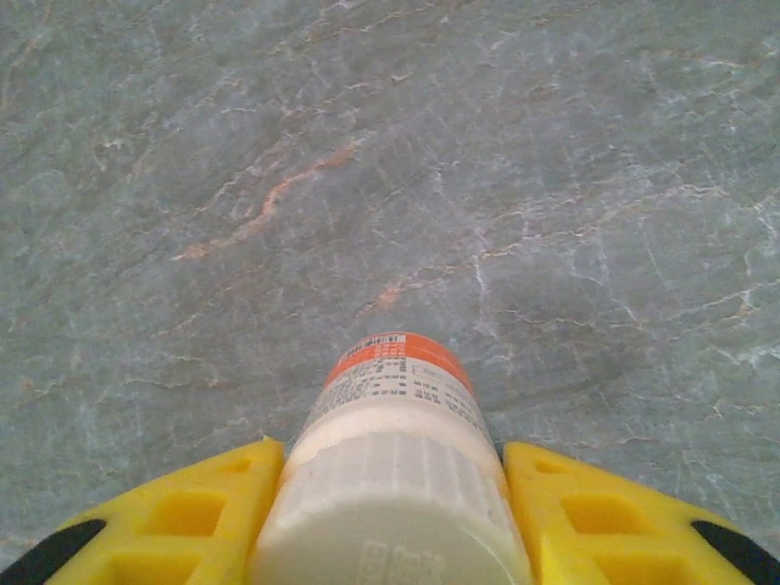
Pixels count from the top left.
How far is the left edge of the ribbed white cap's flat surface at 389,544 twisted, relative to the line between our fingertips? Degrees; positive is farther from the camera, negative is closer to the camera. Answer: 4
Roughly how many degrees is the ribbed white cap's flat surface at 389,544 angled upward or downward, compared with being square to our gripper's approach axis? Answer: 27 degrees upward
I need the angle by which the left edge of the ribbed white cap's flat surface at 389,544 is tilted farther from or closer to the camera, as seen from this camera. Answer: 5 degrees farther from the camera
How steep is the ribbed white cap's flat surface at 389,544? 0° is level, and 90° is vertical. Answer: 17 degrees
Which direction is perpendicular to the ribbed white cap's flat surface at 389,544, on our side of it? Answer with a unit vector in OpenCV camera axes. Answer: x=-0.08, y=-0.01, z=-1.00
